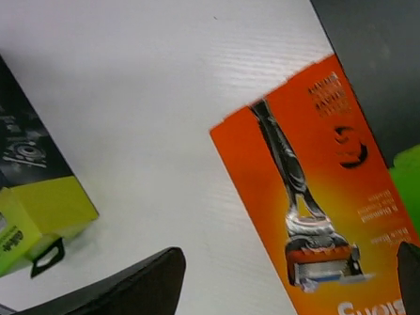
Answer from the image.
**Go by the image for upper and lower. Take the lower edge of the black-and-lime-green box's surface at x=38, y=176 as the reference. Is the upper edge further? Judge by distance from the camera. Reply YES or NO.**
YES

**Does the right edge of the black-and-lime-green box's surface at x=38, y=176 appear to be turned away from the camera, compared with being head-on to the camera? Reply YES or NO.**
YES

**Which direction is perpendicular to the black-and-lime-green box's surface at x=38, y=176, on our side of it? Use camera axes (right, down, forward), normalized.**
[0.65, -0.50, -0.57]

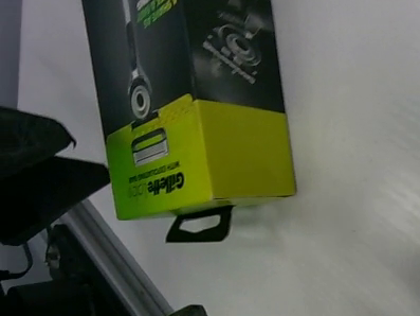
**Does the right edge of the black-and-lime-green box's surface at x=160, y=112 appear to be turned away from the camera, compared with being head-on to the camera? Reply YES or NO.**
NO

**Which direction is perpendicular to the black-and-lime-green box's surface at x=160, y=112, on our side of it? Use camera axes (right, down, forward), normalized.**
[-0.82, -0.01, -0.57]

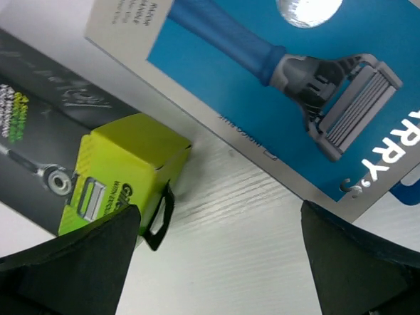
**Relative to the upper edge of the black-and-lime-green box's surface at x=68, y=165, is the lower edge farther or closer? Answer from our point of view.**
farther

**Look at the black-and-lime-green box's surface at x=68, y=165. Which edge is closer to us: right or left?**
right

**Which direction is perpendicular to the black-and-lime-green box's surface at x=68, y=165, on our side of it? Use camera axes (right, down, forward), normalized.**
[-0.29, 0.34, -0.89]

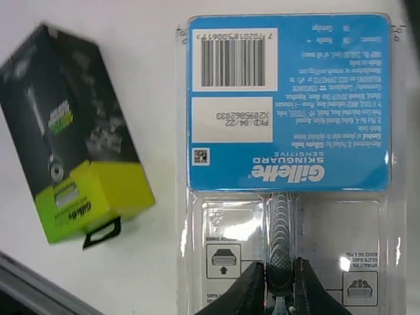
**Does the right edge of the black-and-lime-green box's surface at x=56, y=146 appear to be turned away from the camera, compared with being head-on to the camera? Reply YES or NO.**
NO

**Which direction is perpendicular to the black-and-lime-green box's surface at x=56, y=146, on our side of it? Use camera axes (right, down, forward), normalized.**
[-0.57, -0.03, -0.82]

